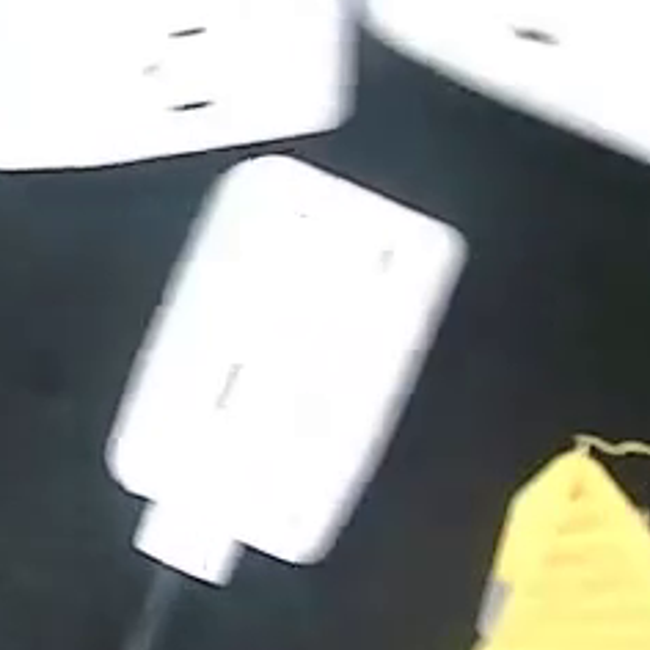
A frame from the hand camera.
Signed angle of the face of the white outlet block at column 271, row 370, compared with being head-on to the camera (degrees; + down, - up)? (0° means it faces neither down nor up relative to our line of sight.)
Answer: 4
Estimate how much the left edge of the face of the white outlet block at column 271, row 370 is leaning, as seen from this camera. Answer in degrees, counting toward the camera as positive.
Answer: 13
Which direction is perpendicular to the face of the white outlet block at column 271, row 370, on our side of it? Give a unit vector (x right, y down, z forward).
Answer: [0.27, 0.03, -0.96]
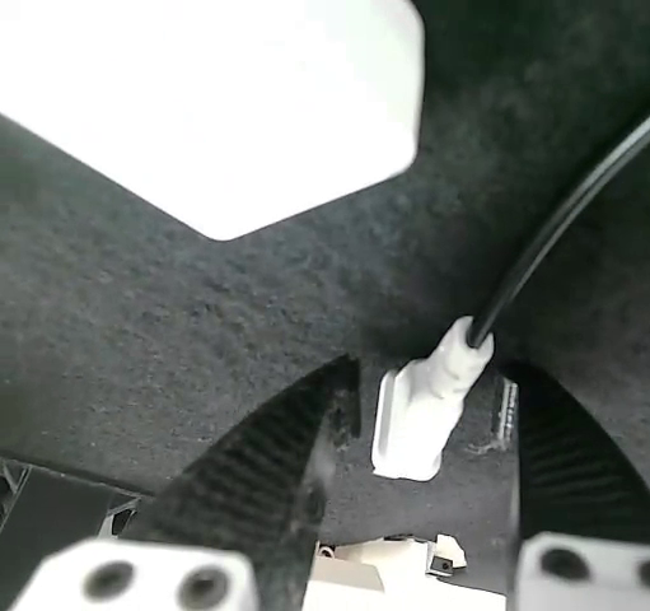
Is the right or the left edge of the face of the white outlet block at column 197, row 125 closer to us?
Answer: the right edge
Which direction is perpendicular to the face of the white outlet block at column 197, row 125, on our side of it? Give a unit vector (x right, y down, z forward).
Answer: [-0.09, 0.86, -0.50]
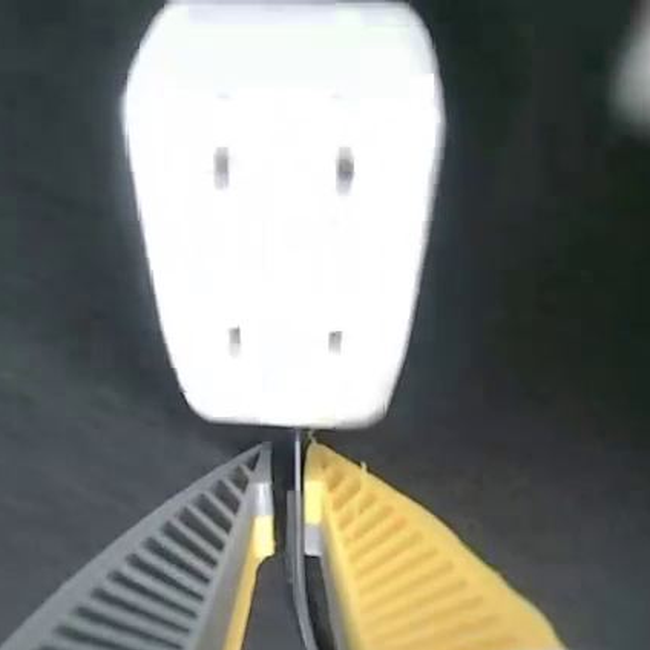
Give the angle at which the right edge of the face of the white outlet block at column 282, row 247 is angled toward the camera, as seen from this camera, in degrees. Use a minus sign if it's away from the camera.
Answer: 5
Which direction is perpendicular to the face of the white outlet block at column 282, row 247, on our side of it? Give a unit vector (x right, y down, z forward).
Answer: [-0.02, 0.65, -0.76]
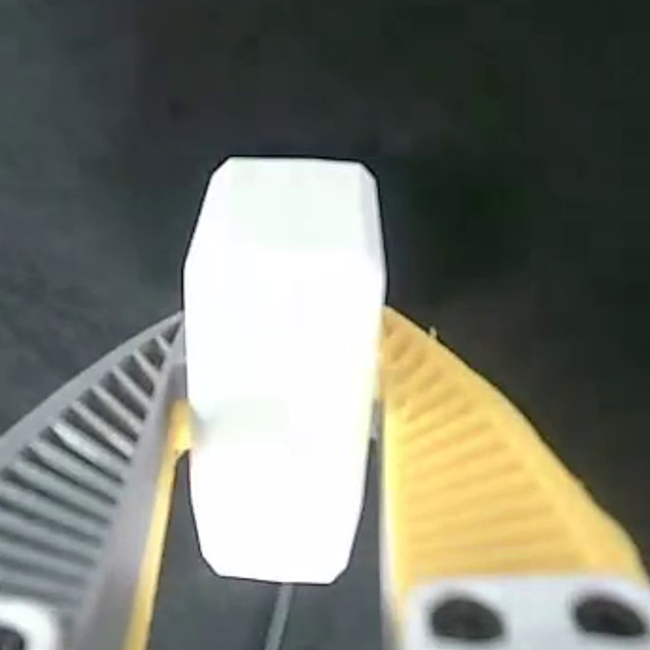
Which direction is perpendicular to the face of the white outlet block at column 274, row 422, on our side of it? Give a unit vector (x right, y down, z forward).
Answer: [-0.01, 0.63, -0.77]
